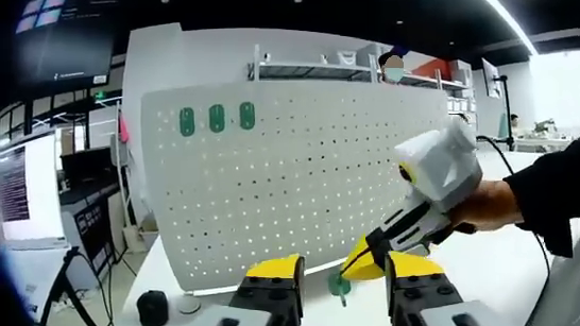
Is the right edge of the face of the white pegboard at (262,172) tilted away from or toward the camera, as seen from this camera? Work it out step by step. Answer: Normal (right, down, forward): x=0.26, y=0.09, z=-0.96
Result: Away.
